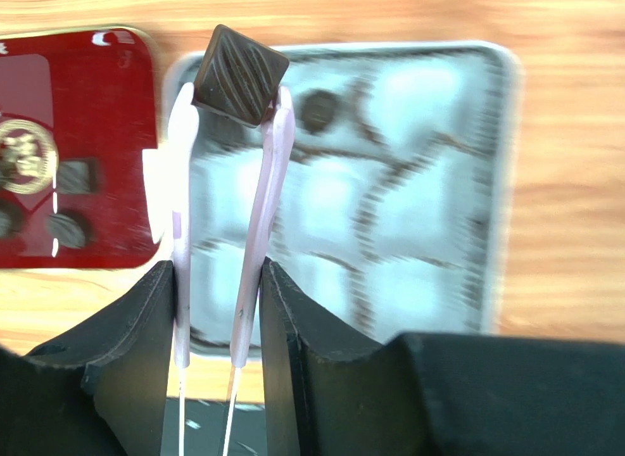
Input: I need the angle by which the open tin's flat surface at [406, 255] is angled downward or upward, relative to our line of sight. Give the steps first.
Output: Normal (right, down, forward): [0.00, 0.08, -1.00]
Result: 9 degrees down
